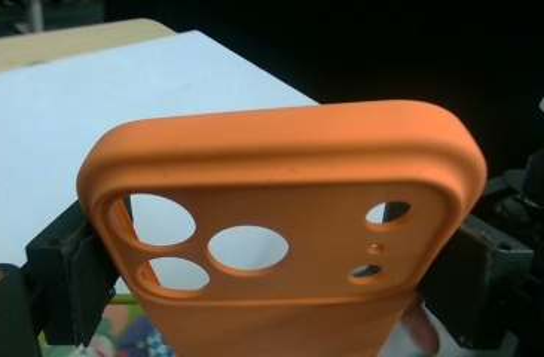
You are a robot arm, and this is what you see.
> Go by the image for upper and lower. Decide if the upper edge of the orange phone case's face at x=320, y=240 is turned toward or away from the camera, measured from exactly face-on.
toward
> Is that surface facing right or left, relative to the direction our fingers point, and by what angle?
left by 3°
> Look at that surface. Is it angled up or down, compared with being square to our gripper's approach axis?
down
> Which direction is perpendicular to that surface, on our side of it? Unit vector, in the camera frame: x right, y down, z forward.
[0.06, 0.66, -0.75]
